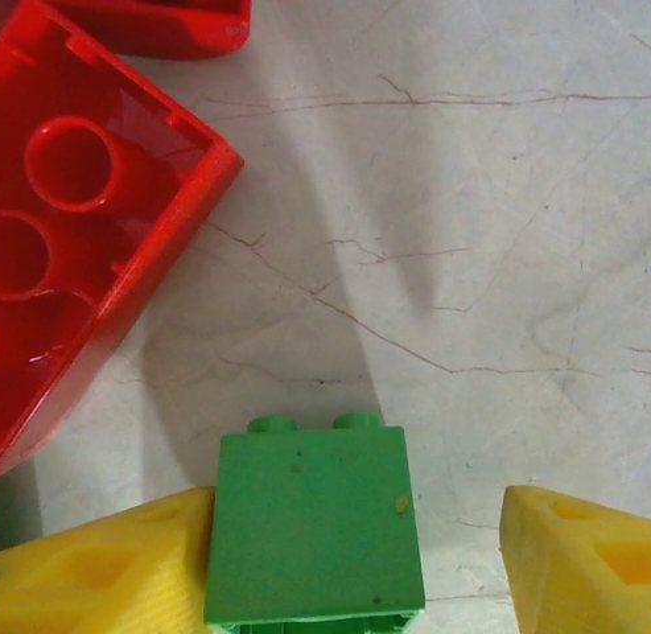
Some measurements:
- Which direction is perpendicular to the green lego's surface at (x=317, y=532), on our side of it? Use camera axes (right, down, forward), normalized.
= (-0.06, -0.54, -0.84)
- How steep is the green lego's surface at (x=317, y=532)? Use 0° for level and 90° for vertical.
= 40 degrees
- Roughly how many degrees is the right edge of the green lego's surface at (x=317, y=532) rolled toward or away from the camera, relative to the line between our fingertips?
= 0 degrees
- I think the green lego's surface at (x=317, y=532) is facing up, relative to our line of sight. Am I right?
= yes
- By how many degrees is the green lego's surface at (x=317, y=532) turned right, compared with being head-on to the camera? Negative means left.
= -5
